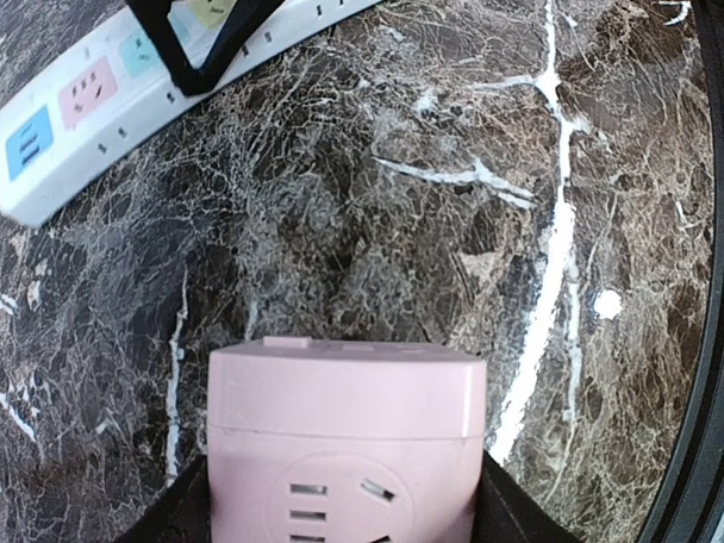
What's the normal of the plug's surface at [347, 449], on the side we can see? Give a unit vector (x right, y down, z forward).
x=0.01, y=-0.12, z=-0.99
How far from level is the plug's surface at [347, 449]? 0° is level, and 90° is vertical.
5 deg
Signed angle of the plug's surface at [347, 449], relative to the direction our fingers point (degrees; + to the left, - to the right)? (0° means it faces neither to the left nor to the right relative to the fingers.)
3
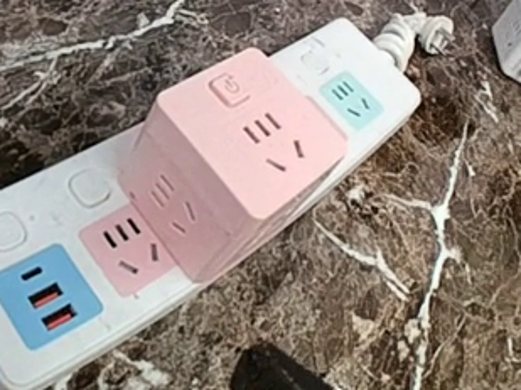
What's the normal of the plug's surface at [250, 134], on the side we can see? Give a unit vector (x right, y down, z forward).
x=0.40, y=-0.48, z=-0.78
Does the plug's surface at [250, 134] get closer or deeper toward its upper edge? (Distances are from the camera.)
deeper
